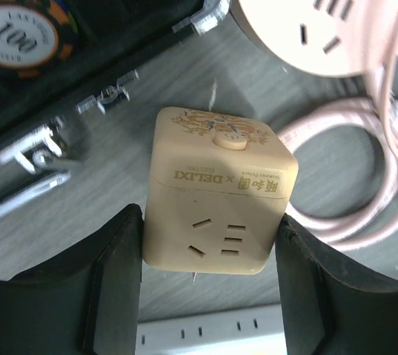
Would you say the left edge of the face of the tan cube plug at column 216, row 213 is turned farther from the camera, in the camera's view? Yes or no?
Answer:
No
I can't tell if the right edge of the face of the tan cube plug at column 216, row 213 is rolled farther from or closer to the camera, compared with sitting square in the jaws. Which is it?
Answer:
Farther from the camera
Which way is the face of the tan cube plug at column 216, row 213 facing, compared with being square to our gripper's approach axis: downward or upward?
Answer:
Upward
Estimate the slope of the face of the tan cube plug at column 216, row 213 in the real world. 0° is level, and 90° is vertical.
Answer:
3 degrees
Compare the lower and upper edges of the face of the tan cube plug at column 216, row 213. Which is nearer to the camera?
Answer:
The upper edge
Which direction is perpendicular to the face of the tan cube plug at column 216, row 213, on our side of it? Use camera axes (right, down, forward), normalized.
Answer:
(0.09, 0.45, -0.89)
